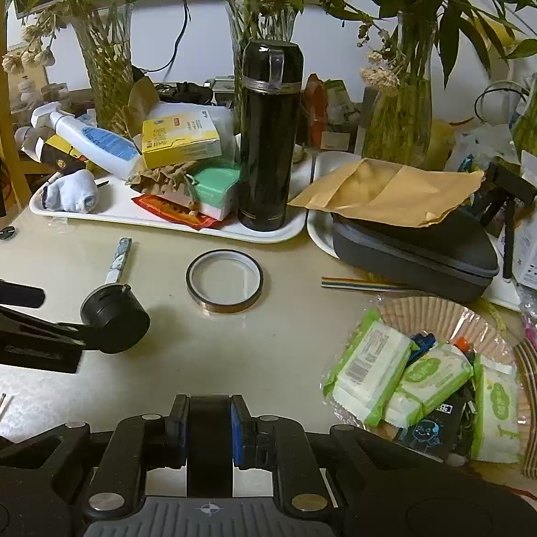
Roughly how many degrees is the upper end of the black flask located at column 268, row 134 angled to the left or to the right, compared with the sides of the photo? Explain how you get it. Ends: upper column 276, row 40; lower column 257, row 230
Result: To the right by 6°.
